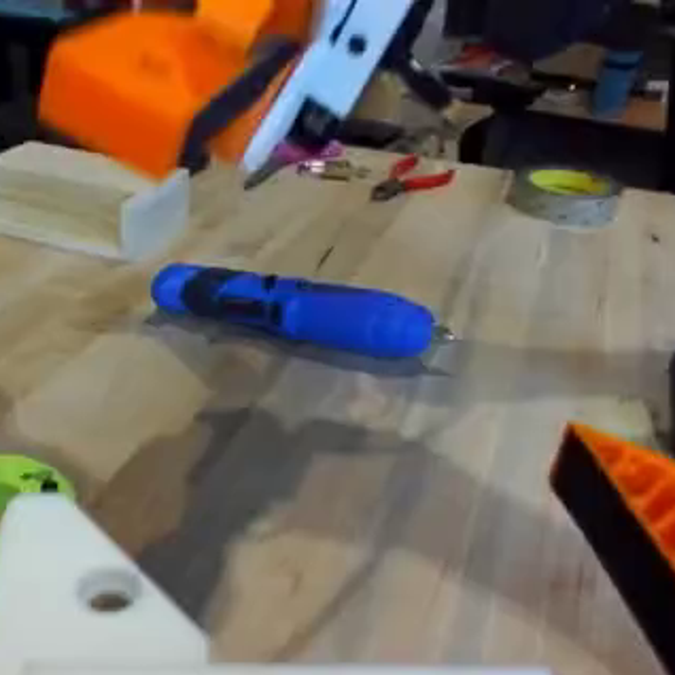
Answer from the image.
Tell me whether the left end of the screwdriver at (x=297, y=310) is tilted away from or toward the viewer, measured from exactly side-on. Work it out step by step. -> Ends: left (x=152, y=282); right (x=448, y=339)
Axis, right to left (right, down, forward): [-0.96, -0.20, 0.21]
Result: Away from the viewer.
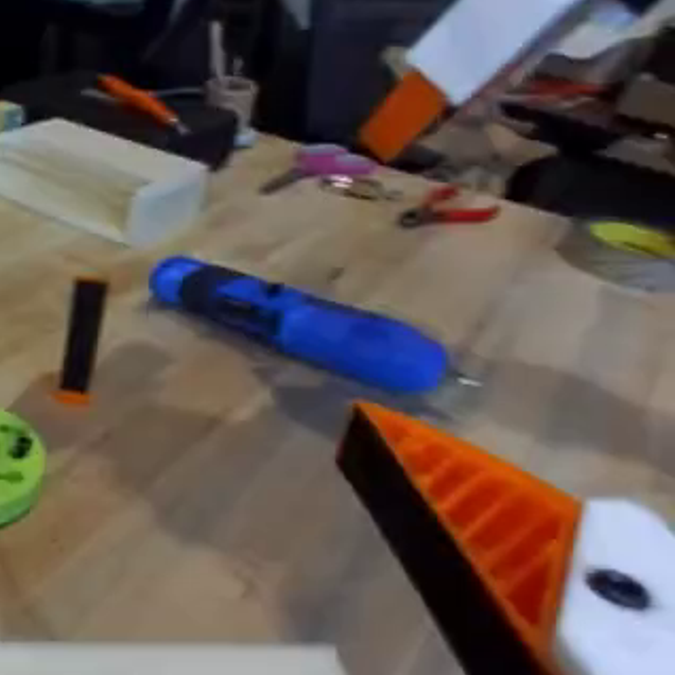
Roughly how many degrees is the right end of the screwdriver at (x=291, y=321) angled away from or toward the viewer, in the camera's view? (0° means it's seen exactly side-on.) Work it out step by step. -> Ends: right (x=447, y=377); left (x=153, y=270)
Axis, left to right (right, down, forward): [0.91, 0.37, -0.21]
Result: 16 degrees toward the viewer.
